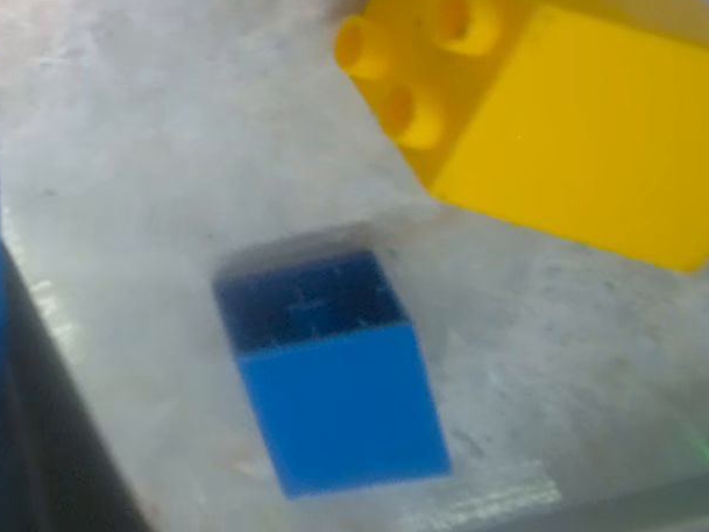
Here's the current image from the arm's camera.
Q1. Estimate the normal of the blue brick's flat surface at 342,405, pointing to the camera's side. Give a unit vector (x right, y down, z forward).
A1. [0.31, 0.69, -0.66]

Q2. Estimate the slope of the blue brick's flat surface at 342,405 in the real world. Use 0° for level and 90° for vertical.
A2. 1°

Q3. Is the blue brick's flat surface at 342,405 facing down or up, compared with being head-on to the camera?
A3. Down

